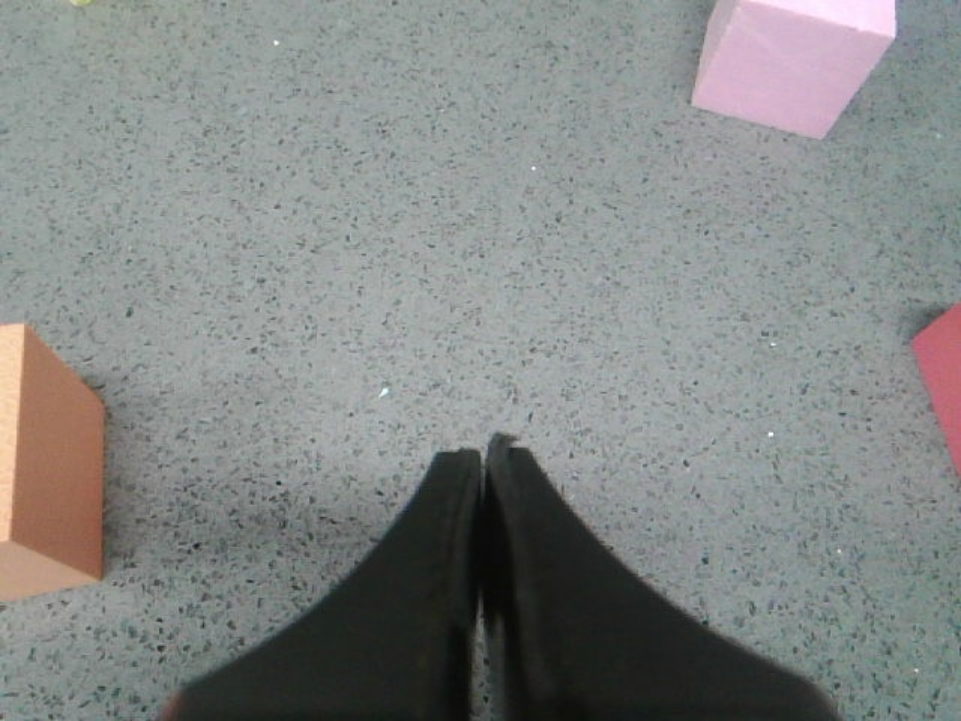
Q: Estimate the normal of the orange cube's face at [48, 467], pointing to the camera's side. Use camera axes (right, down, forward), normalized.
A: x=0.97, y=-0.16, z=0.16
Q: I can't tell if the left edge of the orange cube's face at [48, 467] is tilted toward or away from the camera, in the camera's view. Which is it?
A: Toward the camera
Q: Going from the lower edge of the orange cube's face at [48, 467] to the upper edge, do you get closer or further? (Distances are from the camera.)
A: Further
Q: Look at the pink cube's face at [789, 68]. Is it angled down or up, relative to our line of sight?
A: Down
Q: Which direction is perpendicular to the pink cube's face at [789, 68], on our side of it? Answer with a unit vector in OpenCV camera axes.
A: x=-0.30, y=0.86, z=-0.42
